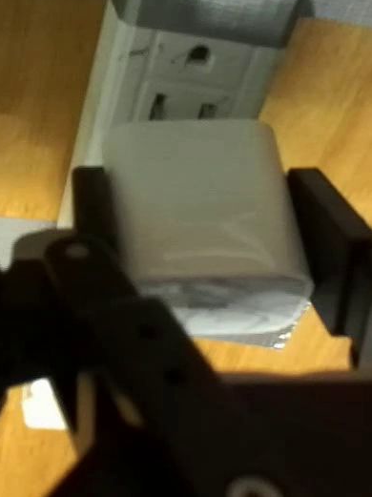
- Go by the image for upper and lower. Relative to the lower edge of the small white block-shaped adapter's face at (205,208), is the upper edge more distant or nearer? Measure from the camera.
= More distant
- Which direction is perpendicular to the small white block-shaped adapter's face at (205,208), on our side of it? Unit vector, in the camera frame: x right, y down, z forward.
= [0.07, -0.54, -0.84]
